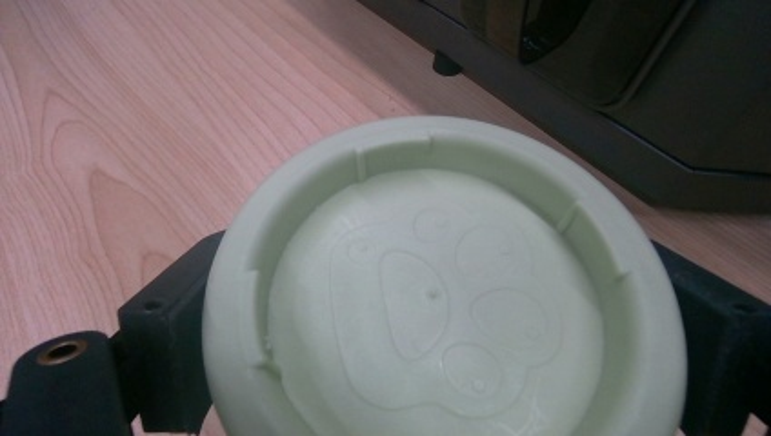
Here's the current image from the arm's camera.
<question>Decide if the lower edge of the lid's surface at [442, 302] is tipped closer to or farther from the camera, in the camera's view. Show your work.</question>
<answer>Normal (right, down, forward): x=0.03, y=-0.47, z=-0.88
Result: closer</answer>
